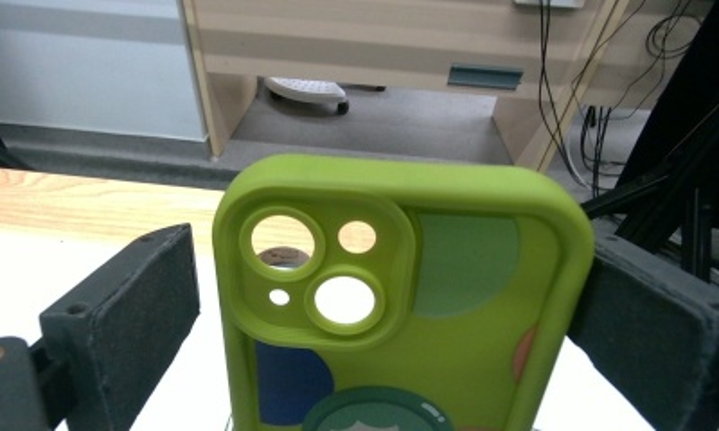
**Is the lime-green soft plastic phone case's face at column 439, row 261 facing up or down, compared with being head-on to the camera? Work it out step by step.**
Normal (right, down, forward): [0.02, 0.44, -0.90]
Result: down

